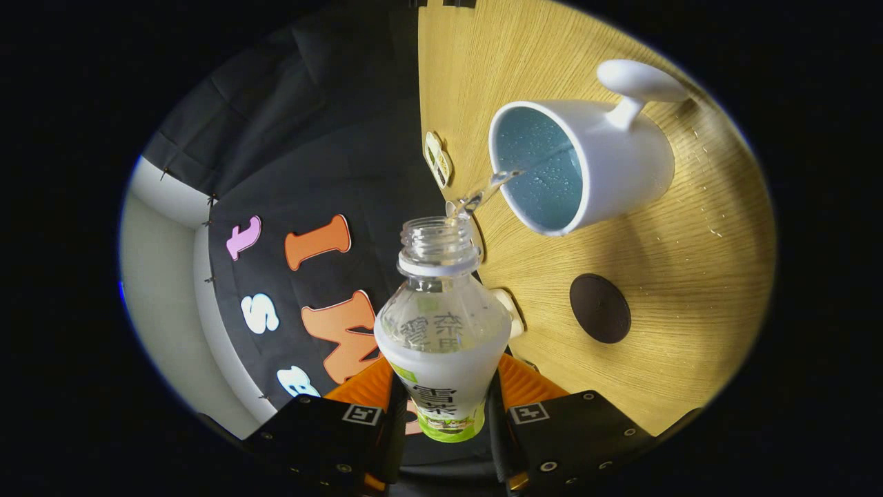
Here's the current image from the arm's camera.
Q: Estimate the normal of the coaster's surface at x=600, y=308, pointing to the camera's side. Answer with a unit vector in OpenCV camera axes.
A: (-0.93, 0.35, -0.12)
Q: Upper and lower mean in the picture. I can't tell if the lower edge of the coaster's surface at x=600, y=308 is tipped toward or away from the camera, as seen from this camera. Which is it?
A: Away
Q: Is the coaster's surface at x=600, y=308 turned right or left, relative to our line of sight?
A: Left
